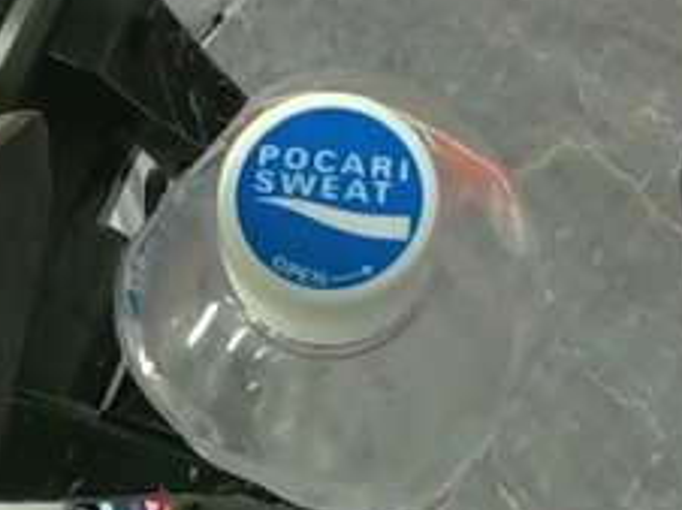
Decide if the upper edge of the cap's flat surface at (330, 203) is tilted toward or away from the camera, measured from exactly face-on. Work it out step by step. Normal (right, down, forward): [-0.08, -0.16, -0.98]
Result: away
